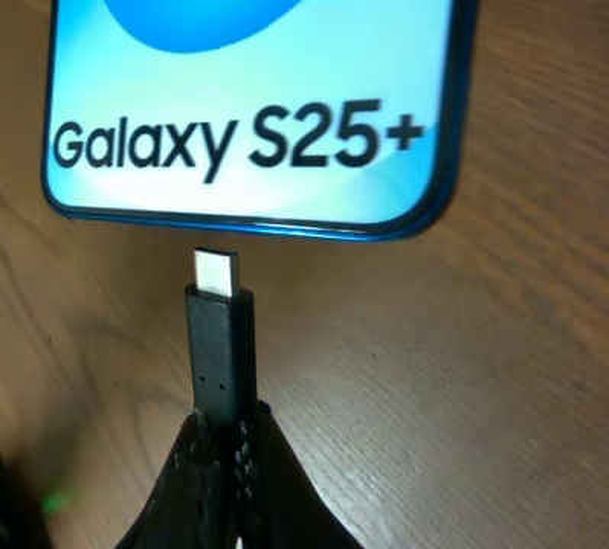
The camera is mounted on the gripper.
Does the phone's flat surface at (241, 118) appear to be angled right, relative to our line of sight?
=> no
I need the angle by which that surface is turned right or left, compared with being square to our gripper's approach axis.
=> 32° left
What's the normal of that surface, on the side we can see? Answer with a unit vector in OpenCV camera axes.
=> [-0.32, -0.05, -0.95]
